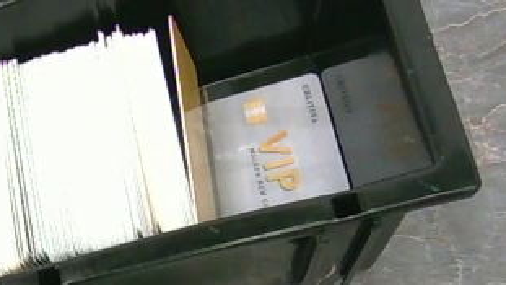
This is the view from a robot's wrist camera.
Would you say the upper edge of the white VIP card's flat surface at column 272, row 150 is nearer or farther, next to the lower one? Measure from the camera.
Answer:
farther
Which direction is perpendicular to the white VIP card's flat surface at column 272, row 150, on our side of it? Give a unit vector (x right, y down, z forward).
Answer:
x=0.02, y=-0.49, z=-0.87
